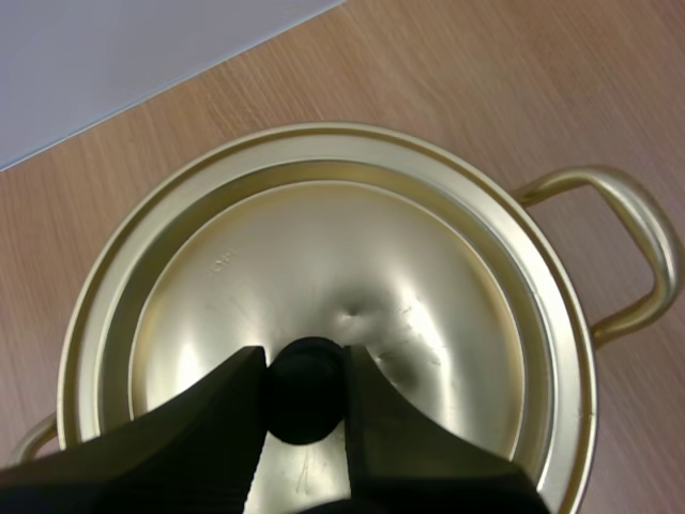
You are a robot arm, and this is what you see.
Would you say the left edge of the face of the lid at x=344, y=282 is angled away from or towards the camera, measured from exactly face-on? Away from the camera.
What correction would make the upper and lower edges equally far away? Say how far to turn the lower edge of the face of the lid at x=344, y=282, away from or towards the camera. Turn it 3° away from the camera.
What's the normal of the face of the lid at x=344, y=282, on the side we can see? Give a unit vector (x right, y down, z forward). [-0.17, -0.12, -0.98]
